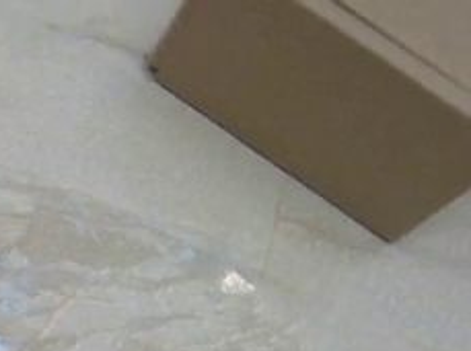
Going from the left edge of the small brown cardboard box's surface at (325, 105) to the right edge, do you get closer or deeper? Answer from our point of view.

closer

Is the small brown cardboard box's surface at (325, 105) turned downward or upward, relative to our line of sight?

downward

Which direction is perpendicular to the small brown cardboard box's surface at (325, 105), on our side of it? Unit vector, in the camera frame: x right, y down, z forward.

x=-0.49, y=0.63, z=-0.60

